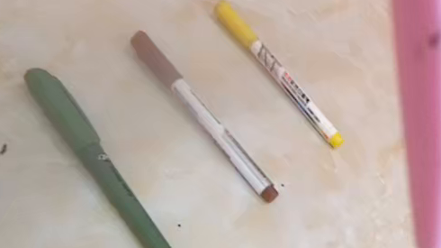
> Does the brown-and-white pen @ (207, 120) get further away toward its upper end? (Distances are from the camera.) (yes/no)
yes
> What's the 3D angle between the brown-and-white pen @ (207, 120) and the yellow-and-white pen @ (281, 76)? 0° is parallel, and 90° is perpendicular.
1 degree
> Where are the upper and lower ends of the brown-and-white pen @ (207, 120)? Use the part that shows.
(134, 34) and (275, 199)
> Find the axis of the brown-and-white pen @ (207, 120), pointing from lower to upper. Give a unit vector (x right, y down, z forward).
[-0.61, -0.72, 0.32]
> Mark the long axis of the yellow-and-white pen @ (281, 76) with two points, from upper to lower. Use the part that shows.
(217, 3) and (340, 144)
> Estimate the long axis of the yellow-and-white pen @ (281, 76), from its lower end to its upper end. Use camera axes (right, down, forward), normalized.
[-0.61, -0.72, 0.33]
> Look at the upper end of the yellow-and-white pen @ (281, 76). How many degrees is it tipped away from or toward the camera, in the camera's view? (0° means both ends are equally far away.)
away from the camera by 19 degrees
